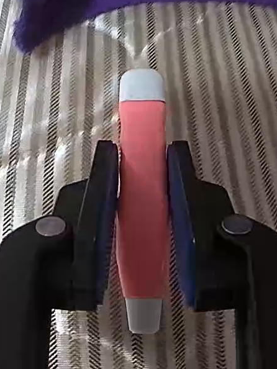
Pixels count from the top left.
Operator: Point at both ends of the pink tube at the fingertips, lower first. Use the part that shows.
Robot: 141,333 and 143,69
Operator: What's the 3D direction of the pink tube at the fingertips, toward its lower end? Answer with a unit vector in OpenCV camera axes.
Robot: (-0.01, 0.99, -0.16)
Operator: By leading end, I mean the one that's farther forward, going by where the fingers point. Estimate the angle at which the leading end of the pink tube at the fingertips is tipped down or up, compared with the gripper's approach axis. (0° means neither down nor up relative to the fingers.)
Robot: 46° up
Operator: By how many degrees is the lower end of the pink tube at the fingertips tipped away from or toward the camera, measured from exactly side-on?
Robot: 8° toward the camera
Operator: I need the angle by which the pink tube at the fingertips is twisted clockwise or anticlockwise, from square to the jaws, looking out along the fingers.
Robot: 0°
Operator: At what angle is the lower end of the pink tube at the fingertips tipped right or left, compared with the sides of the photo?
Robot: 0°
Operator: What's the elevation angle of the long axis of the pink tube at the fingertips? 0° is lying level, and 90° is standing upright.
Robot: 7°
